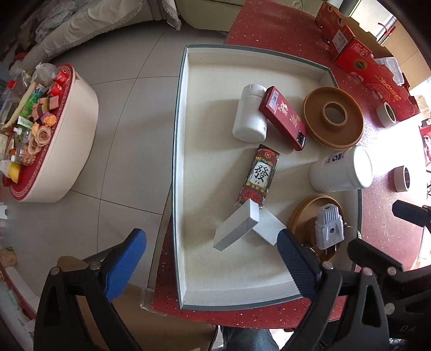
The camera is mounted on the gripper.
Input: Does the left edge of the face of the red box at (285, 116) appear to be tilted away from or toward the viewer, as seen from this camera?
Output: Toward the viewer.
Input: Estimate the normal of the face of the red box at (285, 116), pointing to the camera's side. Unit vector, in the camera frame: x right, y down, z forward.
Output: x=0.49, y=0.02, z=-0.87
